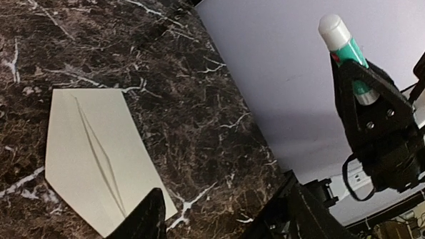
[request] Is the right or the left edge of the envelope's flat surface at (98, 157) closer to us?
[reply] left
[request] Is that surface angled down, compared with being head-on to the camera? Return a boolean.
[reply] false
